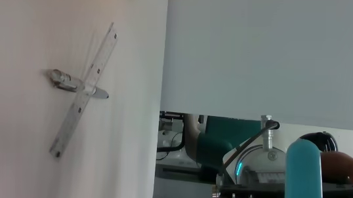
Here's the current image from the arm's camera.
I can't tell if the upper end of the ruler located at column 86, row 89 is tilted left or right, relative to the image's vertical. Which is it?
right
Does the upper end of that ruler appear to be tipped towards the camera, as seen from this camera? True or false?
false
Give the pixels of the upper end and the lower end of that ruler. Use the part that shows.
column 117, row 25 and column 53, row 156
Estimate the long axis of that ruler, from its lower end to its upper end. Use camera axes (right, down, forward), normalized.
(0.31, -0.85, 0.43)
